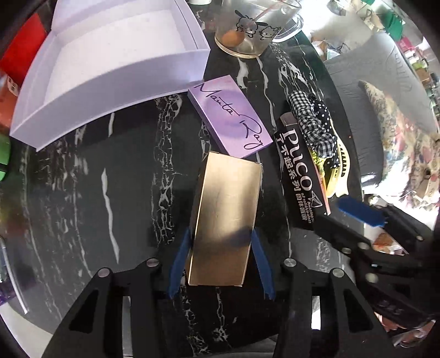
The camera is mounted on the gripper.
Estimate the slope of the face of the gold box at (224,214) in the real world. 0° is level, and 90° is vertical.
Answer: 1°.
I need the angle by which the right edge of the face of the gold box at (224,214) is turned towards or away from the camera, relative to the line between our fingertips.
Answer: 13° away.
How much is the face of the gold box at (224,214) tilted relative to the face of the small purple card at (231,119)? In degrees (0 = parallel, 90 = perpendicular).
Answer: 2°.
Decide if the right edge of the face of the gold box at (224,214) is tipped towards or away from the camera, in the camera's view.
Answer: Away.
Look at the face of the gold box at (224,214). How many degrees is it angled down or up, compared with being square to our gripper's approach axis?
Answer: 22° up.
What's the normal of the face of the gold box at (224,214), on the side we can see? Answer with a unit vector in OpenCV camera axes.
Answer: (0.24, -0.15, -0.96)
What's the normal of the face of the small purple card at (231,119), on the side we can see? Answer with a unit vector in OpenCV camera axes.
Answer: (0.22, -0.12, -0.97)
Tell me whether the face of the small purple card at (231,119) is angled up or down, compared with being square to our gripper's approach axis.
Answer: Up.
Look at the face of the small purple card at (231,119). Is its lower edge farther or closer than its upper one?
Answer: Closer.
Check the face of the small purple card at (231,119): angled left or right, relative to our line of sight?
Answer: Right.
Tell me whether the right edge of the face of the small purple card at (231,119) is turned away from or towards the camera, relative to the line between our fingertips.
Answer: Away.
